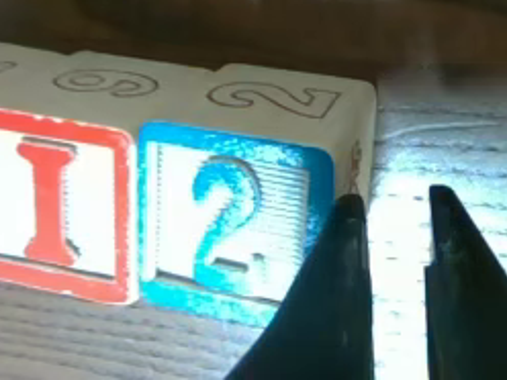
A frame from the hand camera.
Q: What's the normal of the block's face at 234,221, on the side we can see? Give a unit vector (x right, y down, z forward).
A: (-0.34, 0.41, -0.85)
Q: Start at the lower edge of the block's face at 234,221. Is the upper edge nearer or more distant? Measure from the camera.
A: nearer
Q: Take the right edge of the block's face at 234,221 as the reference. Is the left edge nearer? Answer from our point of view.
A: no
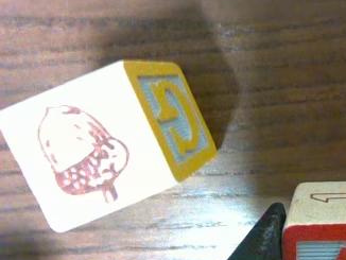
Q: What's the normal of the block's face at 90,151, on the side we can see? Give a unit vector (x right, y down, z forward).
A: (-0.39, 0.15, -0.91)
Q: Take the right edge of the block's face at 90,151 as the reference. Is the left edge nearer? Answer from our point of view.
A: no
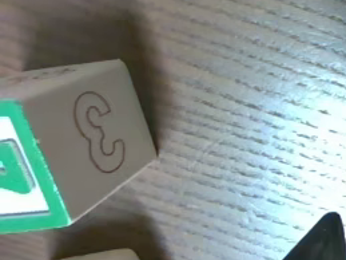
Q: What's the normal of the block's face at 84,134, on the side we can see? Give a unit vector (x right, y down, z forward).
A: (0.80, -0.07, -0.60)
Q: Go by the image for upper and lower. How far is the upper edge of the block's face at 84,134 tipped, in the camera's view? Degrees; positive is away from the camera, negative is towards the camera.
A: 5
